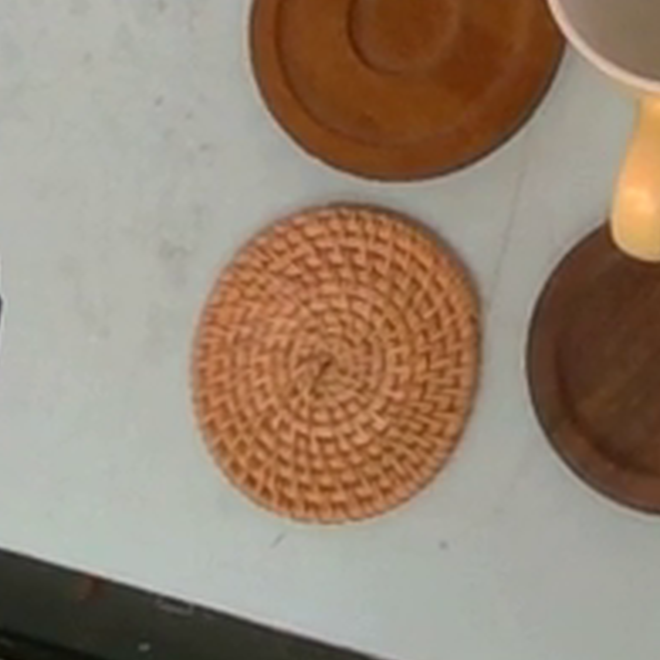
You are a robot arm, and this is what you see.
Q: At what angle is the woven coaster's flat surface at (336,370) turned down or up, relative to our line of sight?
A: Up by 5°
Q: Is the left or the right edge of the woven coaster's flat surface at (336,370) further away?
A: Left
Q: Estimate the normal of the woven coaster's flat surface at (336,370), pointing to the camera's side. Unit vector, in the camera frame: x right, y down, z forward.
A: (-0.39, -0.10, -0.91)
